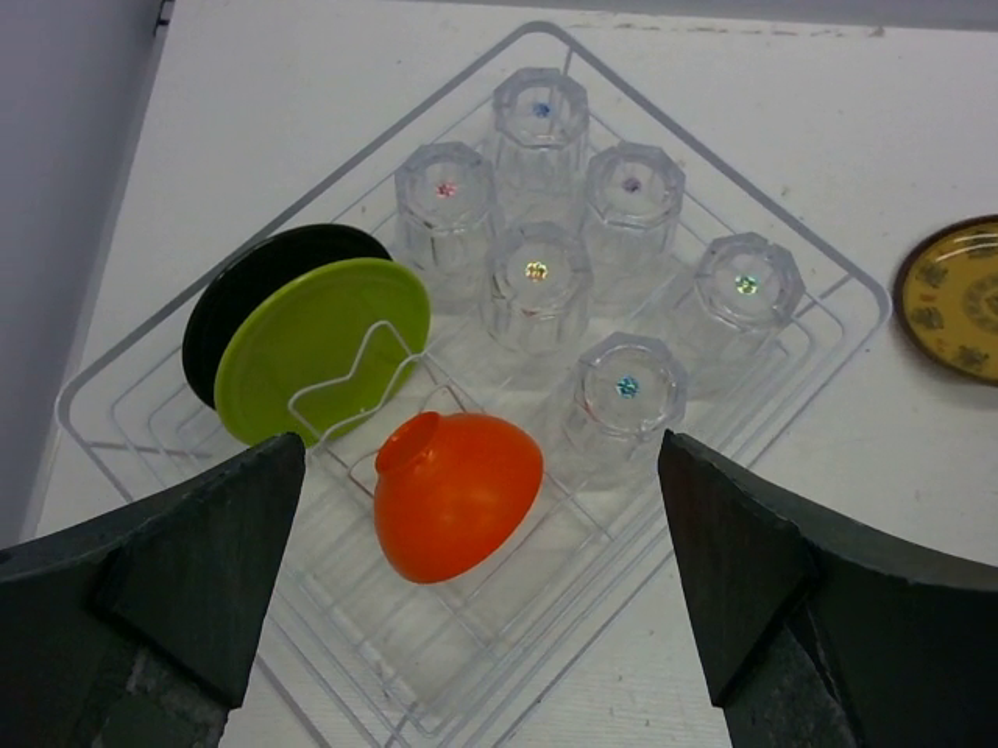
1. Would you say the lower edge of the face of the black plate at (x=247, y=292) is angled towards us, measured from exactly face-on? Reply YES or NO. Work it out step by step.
Normal (right, down, forward): x=0.59, y=0.38, z=-0.72
Result: NO
